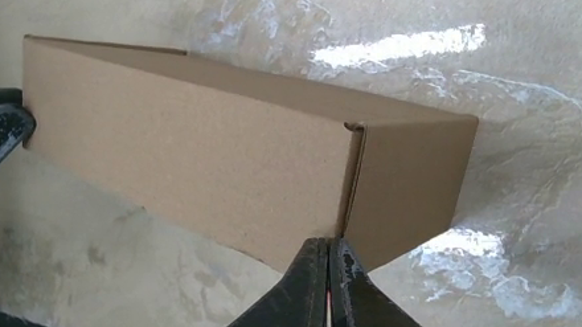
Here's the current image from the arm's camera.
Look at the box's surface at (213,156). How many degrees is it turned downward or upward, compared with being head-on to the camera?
6° down
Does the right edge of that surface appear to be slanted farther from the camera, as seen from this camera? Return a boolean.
false
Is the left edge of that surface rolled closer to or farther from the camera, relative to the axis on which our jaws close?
farther
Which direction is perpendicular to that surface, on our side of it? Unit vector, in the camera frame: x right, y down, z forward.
x=-0.62, y=0.08, z=-0.78
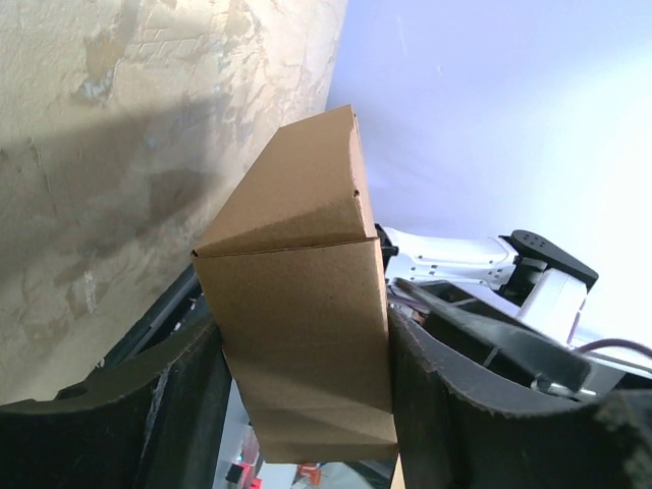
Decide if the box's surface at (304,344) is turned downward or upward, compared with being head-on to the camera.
down
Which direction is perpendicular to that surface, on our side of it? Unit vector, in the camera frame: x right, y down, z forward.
x=-0.06, y=0.43, z=-0.90
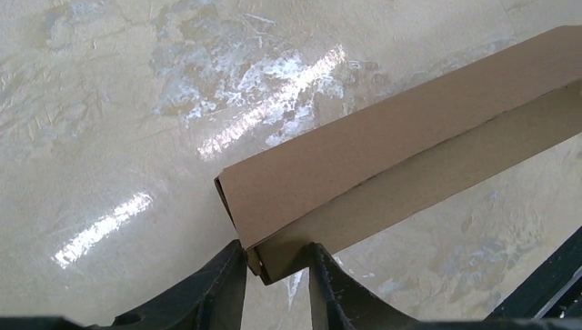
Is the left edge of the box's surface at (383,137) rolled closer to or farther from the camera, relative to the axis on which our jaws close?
farther
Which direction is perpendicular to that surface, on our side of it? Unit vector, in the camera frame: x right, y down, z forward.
x=-0.25, y=-0.73, z=-0.64
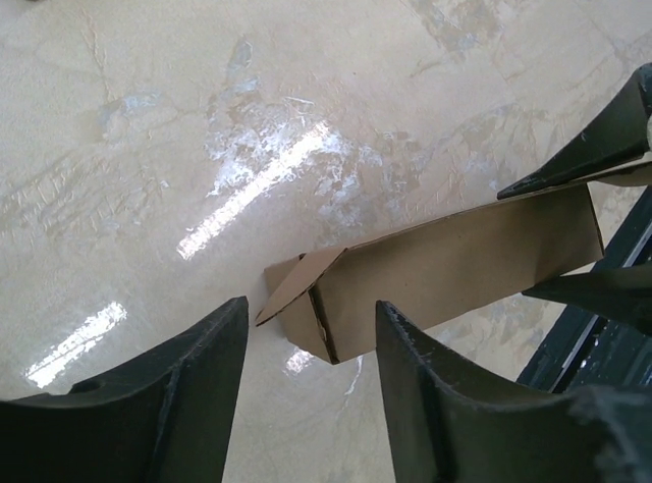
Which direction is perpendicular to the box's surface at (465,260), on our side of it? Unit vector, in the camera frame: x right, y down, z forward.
x=0.31, y=-0.03, z=-0.95
